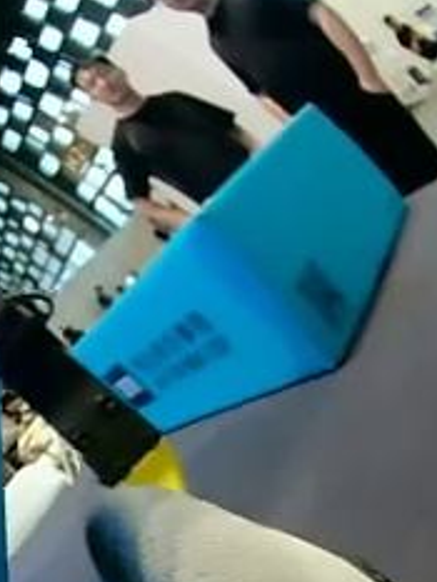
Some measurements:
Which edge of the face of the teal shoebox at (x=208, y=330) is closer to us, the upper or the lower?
Upper.
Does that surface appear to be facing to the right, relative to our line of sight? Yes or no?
No.
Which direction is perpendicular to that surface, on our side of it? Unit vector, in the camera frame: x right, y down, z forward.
[-0.46, 0.57, -0.68]
